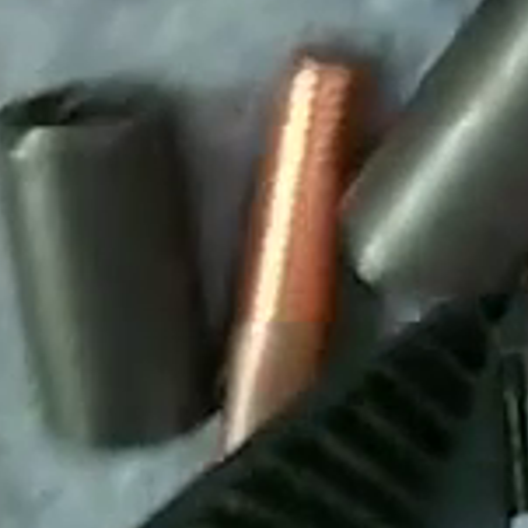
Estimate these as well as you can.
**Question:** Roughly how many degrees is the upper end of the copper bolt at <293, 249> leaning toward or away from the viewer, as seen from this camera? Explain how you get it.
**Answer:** Ends: upper <328, 54>; lower <256, 453>
Axis, lower to upper (right, down, forward): (0.14, -0.91, -0.38)
Result: toward the viewer by 22 degrees

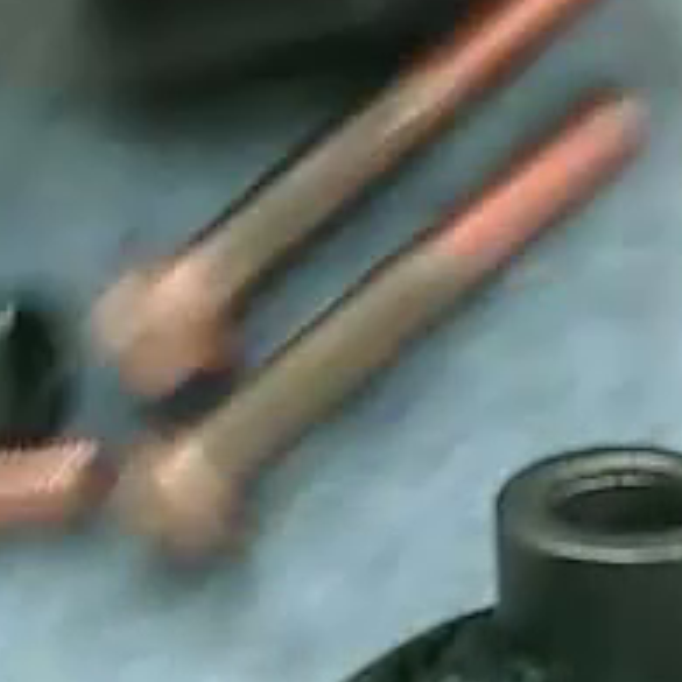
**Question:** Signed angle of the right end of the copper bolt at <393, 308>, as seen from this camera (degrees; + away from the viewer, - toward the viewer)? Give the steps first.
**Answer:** Ends: right <640, 101>; left <131, 527>
Axis, left to right (right, down, forward): (0.75, -0.65, -0.12)
Result: -5

